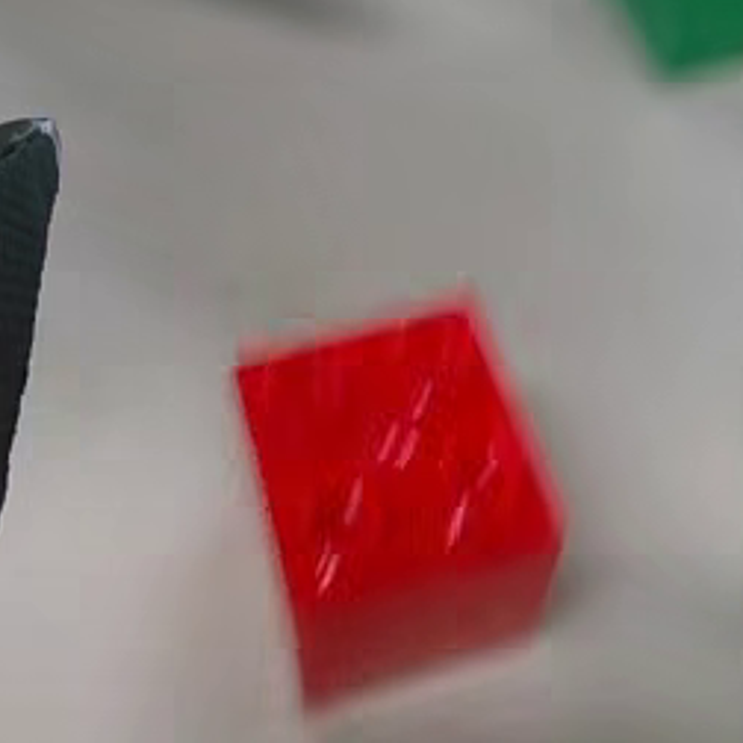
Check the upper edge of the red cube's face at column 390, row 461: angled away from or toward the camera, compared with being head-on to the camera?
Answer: away
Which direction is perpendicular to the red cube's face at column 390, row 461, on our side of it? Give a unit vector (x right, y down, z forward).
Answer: (0.05, -0.43, -0.90)
